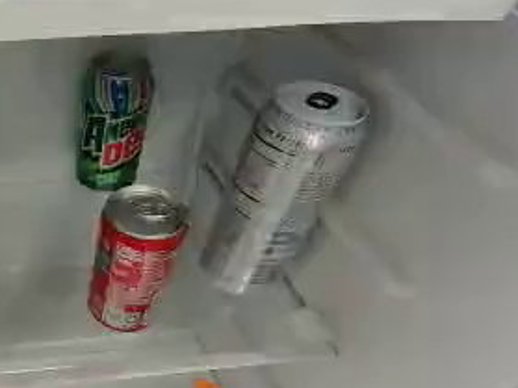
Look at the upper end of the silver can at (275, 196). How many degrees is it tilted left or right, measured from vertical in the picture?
right by 30°
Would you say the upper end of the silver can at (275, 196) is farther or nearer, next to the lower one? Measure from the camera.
nearer
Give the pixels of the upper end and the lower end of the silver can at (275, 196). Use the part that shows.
(338, 86) and (222, 288)
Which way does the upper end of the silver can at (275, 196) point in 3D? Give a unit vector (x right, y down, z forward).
(0.35, -0.78, -0.52)
